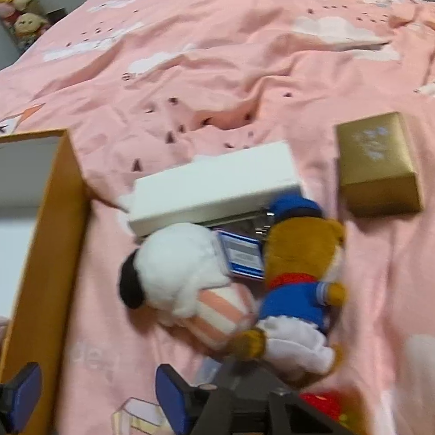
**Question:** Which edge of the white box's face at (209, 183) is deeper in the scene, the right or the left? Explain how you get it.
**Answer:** Normal (right, down, forward): [-0.31, -0.61, -0.73]
Result: left

